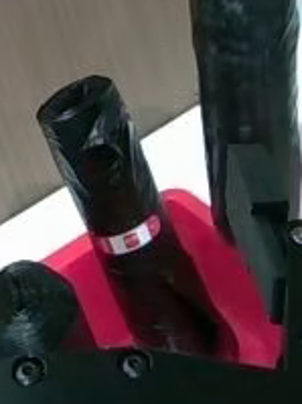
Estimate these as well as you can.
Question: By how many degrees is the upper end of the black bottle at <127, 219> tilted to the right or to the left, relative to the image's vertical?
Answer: 23° to the left.

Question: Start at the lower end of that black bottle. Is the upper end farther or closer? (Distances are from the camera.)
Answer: Closer.

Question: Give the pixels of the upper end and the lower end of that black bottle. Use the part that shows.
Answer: <69, 85> and <193, 372>

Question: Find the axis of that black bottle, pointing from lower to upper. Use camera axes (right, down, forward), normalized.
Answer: (-0.34, -0.80, -0.48)

